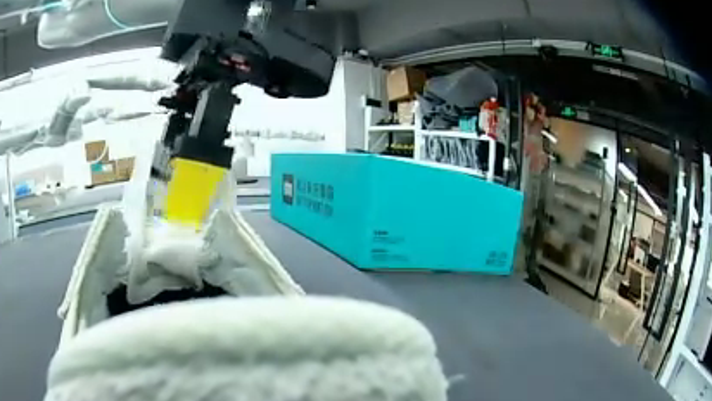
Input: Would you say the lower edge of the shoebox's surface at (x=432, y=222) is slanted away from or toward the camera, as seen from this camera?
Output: away from the camera
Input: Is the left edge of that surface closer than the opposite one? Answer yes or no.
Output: yes
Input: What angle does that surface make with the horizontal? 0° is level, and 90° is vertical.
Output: 89 degrees
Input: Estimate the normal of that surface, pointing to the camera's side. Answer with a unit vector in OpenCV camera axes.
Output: (0.49, 0.14, -0.86)
